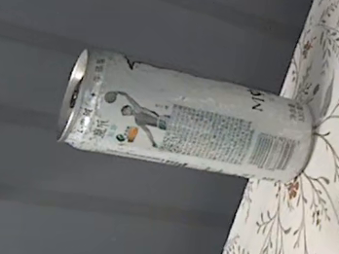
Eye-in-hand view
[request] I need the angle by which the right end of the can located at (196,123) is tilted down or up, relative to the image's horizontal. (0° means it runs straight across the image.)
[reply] 12 degrees down
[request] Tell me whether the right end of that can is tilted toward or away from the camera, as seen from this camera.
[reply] away
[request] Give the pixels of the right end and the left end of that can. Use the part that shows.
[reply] (311,147) and (64,95)
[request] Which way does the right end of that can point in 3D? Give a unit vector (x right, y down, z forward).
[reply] [0.95, 0.23, 0.22]
